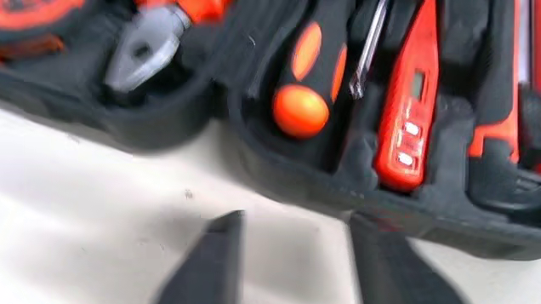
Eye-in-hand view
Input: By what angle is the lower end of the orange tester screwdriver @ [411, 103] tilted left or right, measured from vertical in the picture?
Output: 10 degrees left
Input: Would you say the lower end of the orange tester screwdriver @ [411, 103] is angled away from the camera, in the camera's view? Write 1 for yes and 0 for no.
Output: 0
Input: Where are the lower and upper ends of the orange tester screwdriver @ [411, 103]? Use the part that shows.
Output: [395, 190] and [429, 0]
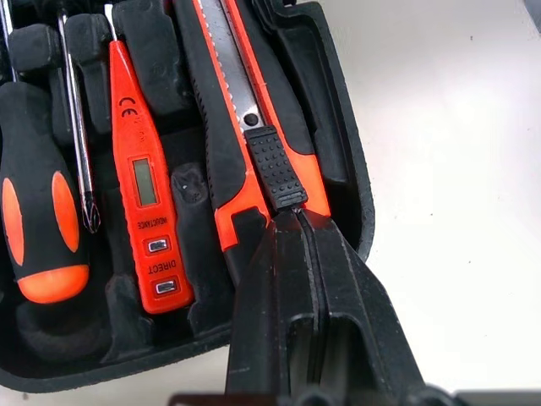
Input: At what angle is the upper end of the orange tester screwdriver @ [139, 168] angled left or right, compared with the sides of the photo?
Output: 11 degrees left
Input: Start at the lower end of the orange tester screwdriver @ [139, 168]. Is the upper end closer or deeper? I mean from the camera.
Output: deeper
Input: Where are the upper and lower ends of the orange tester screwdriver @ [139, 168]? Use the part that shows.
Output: [109, 4] and [167, 311]
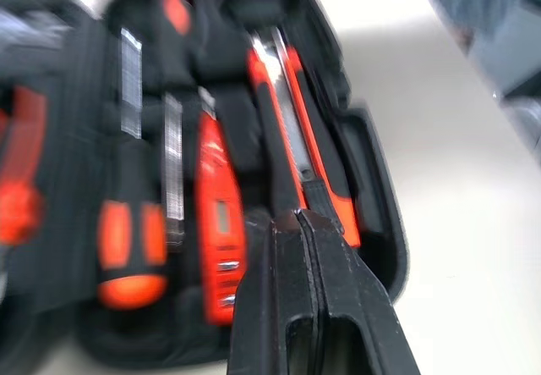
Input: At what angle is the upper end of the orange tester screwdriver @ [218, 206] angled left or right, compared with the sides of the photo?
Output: 5 degrees left
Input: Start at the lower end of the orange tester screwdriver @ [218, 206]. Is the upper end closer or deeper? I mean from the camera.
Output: deeper
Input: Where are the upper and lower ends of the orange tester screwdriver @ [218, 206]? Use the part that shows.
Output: [208, 88] and [227, 324]
